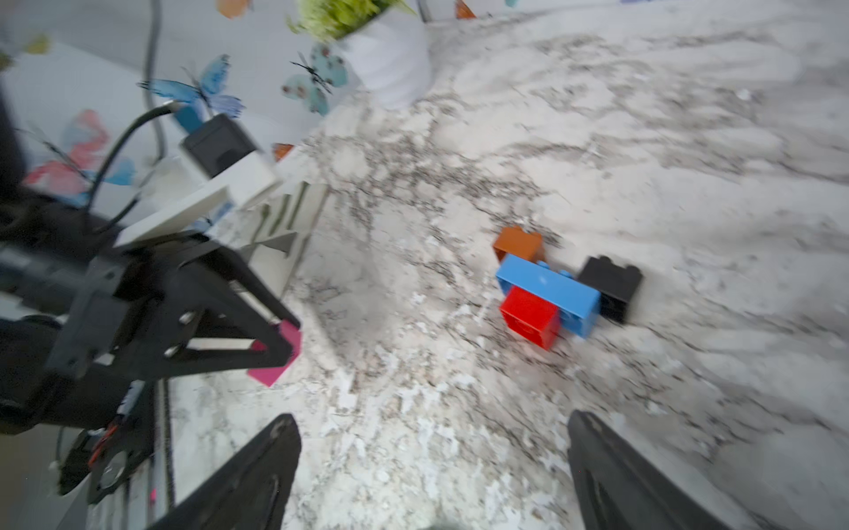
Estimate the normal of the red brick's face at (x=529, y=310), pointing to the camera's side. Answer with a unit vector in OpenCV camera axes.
(-0.40, -0.51, -0.76)

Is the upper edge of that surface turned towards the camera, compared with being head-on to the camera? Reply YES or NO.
NO

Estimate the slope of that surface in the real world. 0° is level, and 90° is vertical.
2 degrees.

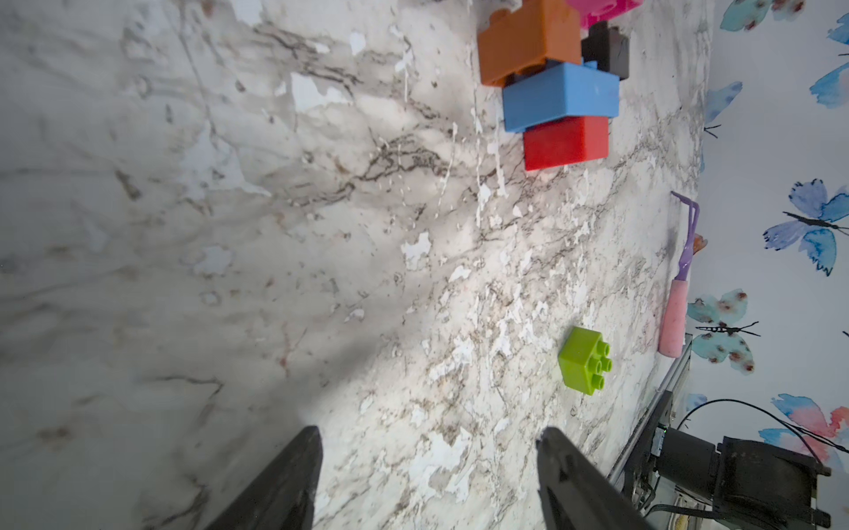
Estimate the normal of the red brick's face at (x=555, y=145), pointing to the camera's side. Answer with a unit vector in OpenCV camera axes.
(-0.73, 0.37, -0.58)

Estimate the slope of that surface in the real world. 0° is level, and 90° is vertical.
90 degrees.

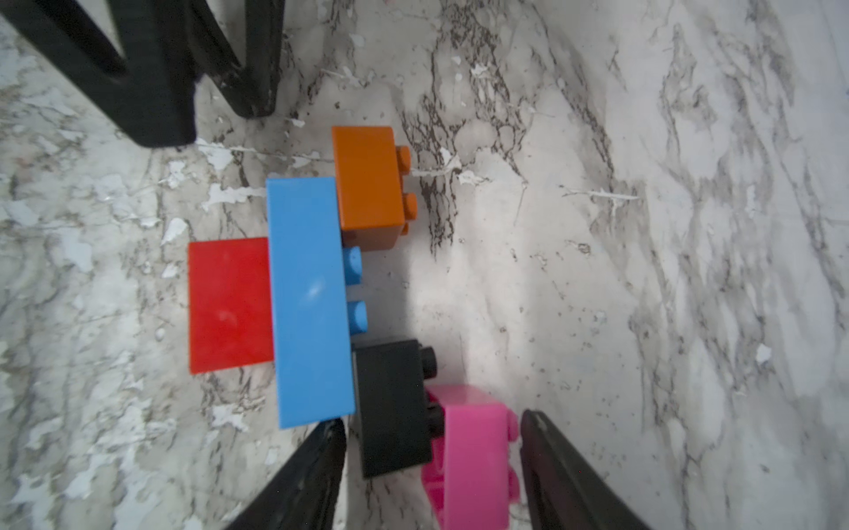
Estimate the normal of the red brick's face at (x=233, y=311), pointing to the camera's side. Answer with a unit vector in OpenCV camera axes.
(0.21, -0.15, -0.97)

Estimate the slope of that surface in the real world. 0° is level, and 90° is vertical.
2 degrees.

